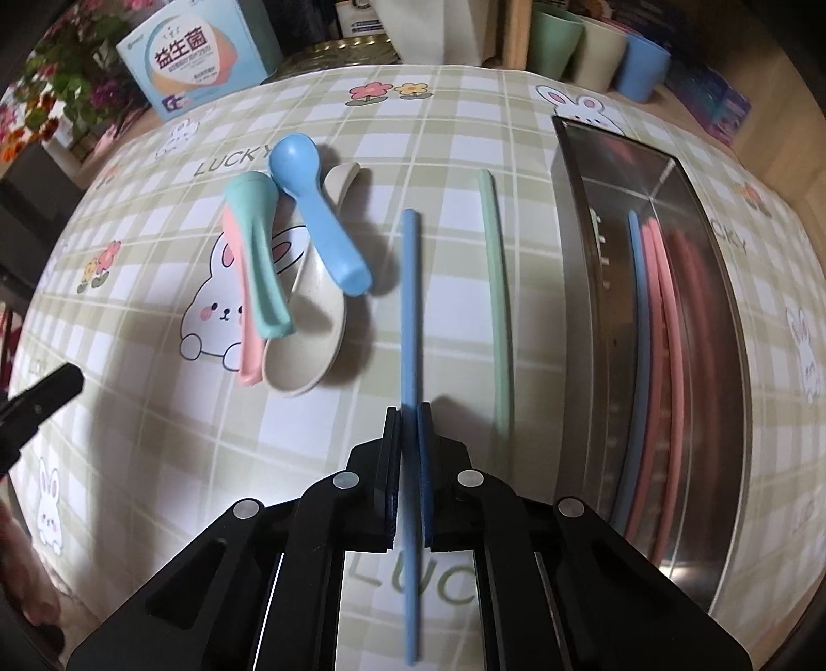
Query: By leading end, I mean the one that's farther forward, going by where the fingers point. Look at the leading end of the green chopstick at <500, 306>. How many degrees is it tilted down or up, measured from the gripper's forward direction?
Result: 57° up
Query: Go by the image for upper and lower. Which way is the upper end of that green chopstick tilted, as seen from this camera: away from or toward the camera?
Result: Away from the camera
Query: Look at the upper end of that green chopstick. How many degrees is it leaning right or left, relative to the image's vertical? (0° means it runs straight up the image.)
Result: 4° left
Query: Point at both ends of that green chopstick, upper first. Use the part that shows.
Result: <483, 169> and <504, 445>
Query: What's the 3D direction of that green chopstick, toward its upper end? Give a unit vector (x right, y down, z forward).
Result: (0.04, -0.94, 0.34)
